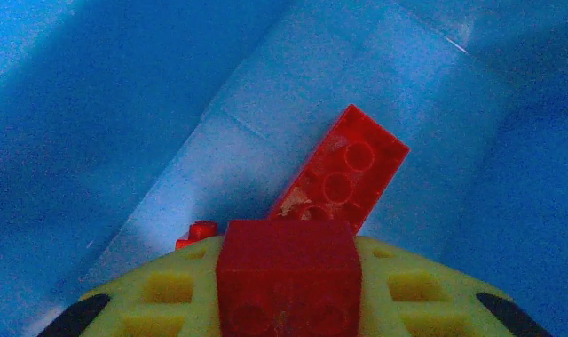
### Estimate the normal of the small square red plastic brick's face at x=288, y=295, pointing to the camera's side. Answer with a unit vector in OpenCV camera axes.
(0.00, 0.24, -0.97)

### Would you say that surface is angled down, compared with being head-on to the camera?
Yes.

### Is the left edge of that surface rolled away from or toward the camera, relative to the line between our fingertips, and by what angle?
Toward the camera by 1 deg.

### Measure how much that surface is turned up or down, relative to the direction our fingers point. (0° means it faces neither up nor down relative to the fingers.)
Up by 19 deg.

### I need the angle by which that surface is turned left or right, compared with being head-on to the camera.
Right by 1 deg.

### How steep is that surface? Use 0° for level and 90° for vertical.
20 deg.

